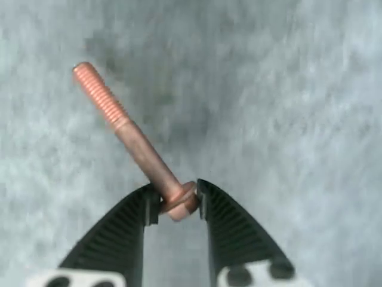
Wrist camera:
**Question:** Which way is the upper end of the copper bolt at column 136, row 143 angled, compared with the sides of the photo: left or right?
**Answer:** Left

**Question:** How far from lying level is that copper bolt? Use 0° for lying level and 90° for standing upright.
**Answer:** 11 degrees

